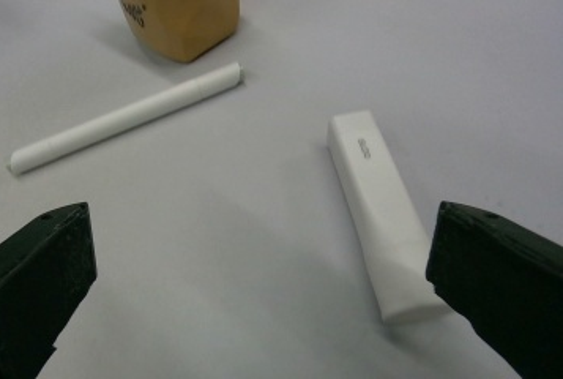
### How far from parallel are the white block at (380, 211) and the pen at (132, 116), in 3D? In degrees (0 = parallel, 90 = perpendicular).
71 deg

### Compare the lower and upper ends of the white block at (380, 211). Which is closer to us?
lower

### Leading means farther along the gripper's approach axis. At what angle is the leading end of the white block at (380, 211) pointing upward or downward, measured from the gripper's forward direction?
40 deg up

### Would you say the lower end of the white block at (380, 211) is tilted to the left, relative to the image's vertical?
no

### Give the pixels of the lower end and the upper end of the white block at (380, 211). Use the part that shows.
(413, 323) and (350, 110)

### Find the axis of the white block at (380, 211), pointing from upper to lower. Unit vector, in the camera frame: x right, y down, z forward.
(0.11, 0.84, -0.53)

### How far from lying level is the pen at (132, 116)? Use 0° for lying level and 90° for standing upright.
1 deg

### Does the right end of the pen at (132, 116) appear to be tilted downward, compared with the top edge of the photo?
no

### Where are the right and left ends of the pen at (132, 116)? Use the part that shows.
(243, 71) and (8, 167)

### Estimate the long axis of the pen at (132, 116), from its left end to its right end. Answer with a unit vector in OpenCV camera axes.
(0.90, -0.39, 0.19)

